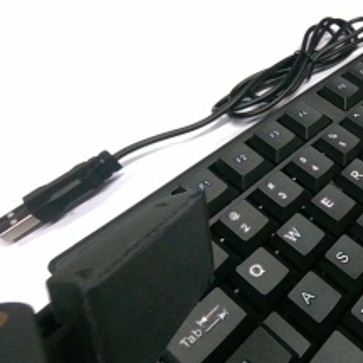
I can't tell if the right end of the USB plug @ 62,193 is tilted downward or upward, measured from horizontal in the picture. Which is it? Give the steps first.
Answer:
Ends: right 114,157; left 0,235
Result: up
